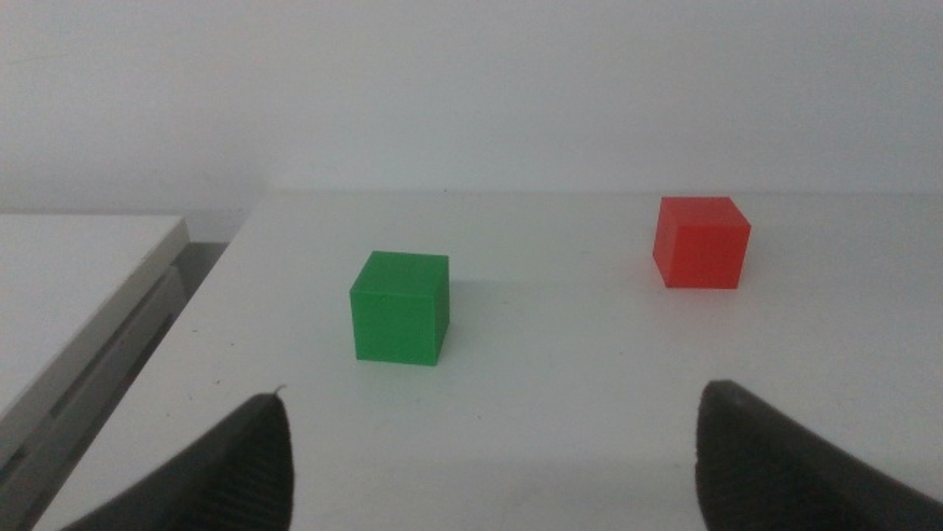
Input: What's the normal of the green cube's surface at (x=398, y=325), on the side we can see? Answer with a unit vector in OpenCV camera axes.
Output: x=-0.11, y=0.50, z=-0.86
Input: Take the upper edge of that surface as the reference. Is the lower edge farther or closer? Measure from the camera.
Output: farther
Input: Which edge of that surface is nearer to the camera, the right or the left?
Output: the right edge
